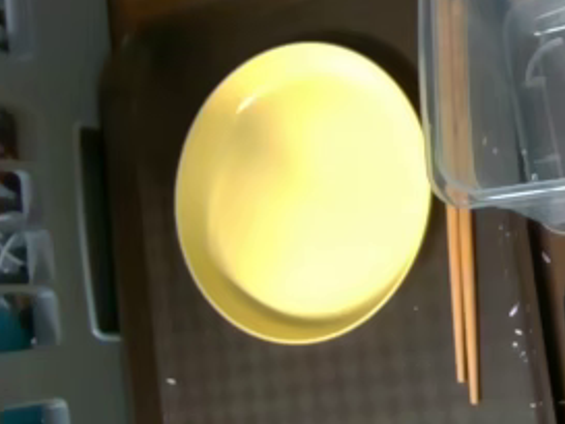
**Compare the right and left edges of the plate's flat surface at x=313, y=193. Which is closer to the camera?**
right

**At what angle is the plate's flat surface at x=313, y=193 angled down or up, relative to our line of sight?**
7° up

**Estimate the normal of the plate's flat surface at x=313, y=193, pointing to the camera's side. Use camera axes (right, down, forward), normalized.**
[-0.61, -0.08, -0.79]

